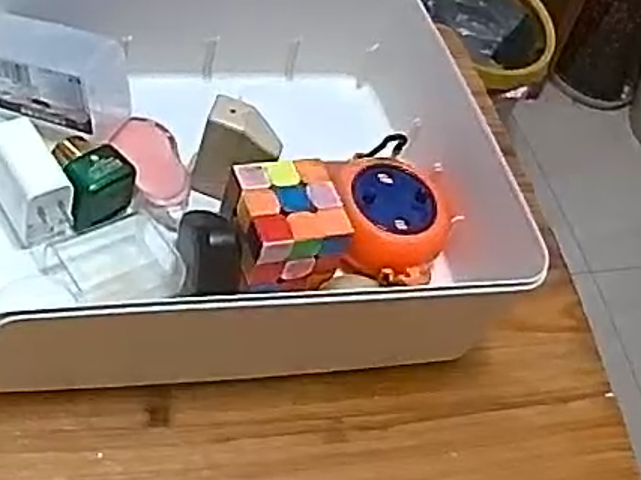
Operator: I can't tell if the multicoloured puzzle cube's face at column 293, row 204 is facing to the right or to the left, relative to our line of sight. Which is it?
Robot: Right
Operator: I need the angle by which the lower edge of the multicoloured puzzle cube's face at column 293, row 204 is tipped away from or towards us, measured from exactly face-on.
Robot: Towards by 40°
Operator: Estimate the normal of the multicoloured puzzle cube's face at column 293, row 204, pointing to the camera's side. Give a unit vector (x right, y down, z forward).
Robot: x=0.28, y=-0.60, z=-0.75
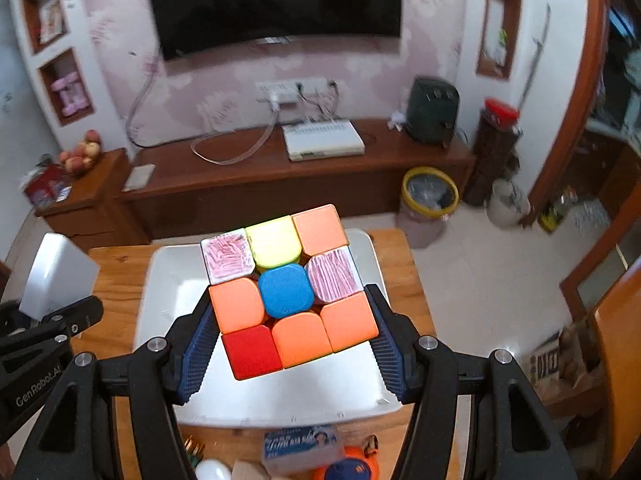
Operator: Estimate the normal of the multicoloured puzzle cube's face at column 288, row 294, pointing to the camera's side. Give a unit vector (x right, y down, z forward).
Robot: x=0.11, y=-0.27, z=-0.96
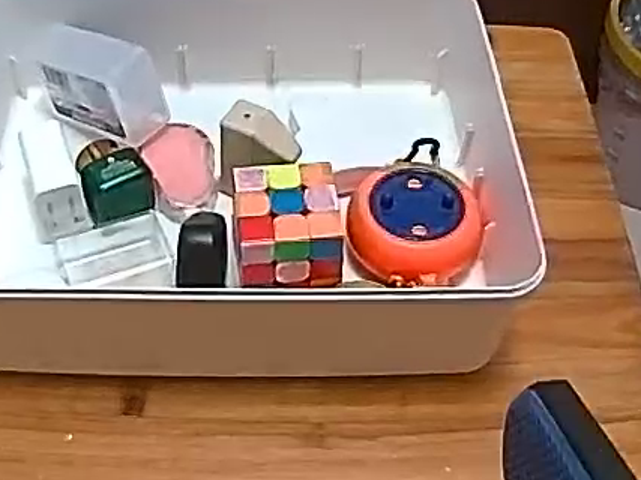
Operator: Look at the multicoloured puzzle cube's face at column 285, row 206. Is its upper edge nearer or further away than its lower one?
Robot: Further away
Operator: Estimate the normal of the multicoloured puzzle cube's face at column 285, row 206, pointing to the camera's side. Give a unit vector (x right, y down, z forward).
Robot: x=0.03, y=-0.62, z=-0.78
